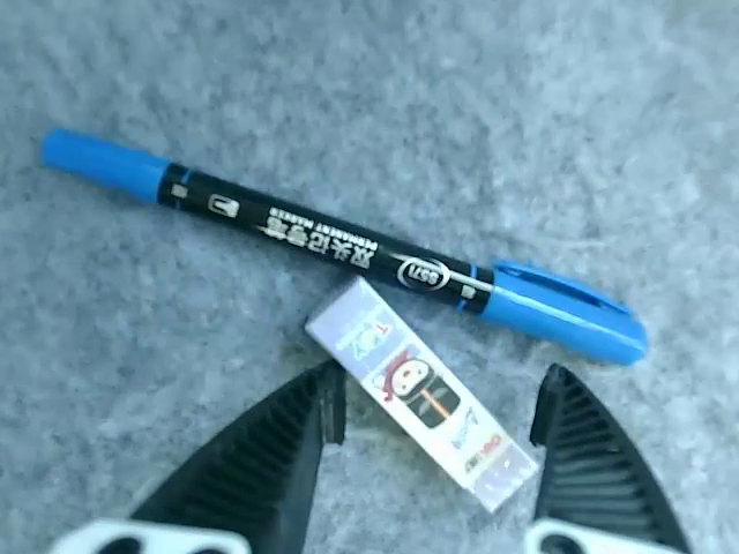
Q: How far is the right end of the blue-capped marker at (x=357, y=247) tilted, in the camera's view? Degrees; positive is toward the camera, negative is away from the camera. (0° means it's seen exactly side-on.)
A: -2
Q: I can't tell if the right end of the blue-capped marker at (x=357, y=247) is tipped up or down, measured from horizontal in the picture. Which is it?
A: Down
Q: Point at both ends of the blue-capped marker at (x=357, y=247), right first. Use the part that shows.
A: (x=649, y=344) and (x=42, y=142)
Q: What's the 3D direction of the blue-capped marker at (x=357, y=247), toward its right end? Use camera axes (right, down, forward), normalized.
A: (0.95, 0.31, 0.07)
